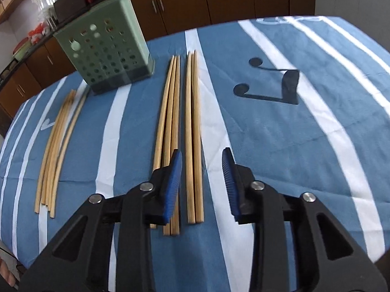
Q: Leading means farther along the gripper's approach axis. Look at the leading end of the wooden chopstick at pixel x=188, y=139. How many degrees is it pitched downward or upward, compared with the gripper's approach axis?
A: Up by 33 degrees
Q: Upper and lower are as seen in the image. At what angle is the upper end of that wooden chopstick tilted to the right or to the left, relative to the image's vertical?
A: Left by 1 degree
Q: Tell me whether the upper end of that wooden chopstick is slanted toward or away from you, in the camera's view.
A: Away
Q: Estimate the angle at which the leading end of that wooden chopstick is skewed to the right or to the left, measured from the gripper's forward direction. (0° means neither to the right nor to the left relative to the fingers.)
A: Left by 4 degrees
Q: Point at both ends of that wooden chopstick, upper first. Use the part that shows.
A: x=188, y=53 and x=191, y=224
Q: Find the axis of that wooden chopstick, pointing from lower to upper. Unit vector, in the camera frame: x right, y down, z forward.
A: (-0.03, -0.86, 0.51)
